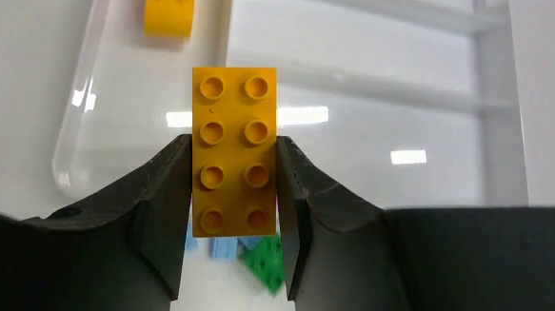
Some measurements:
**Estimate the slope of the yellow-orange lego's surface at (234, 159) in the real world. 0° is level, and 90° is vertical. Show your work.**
Normal (right, down, forward): x=0.15, y=0.04, z=-0.99
Up: x=0.34, y=-0.07, z=-0.94
Result: 13°

